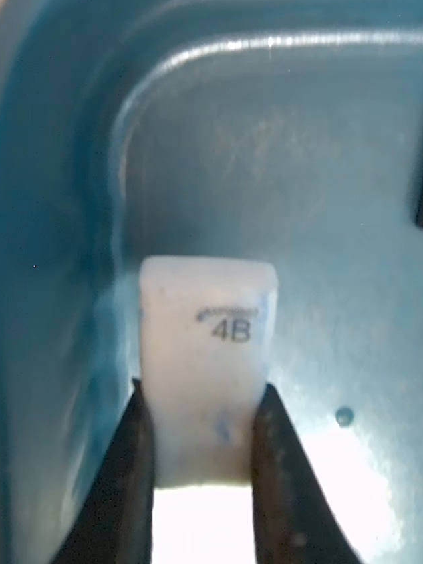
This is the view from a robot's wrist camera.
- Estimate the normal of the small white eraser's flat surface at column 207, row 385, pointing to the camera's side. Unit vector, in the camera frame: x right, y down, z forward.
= x=0.00, y=0.43, z=-0.90
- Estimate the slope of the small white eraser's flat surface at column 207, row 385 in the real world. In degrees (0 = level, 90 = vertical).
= 10°
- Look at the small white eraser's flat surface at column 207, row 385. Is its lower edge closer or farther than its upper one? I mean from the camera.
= farther
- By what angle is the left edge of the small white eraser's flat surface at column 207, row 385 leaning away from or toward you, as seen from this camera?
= away by 1°
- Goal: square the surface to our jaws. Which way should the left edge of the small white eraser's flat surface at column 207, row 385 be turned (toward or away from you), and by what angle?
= turn it toward me by 1°
